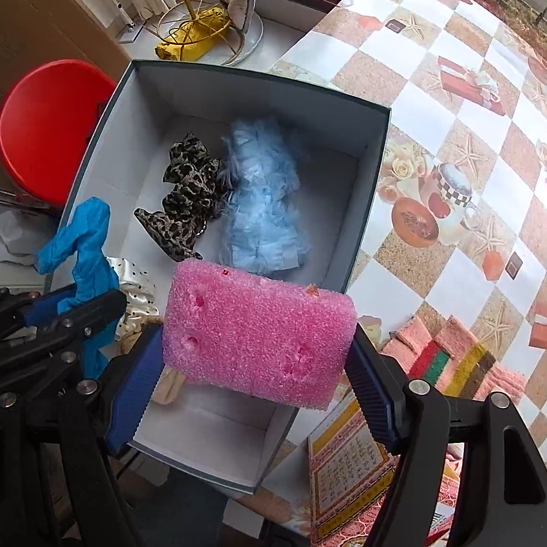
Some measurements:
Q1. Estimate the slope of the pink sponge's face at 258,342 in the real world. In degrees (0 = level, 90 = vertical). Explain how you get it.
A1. Normal (right, down, forward): x=-0.07, y=0.10, z=-0.99
Up: x=-0.08, y=0.02, z=-1.00
Result: 5°.

